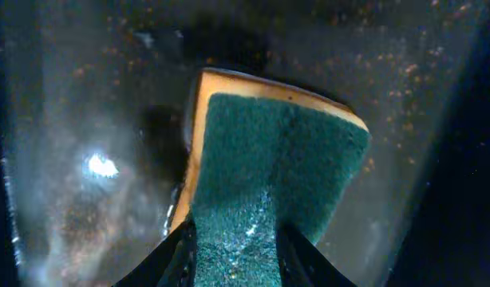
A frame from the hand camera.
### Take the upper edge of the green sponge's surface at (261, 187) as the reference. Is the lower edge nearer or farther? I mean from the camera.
Farther.

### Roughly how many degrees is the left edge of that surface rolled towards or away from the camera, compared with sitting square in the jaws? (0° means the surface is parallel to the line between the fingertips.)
1° towards.

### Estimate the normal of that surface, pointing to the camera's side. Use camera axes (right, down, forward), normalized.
[0.04, 0.41, -0.91]

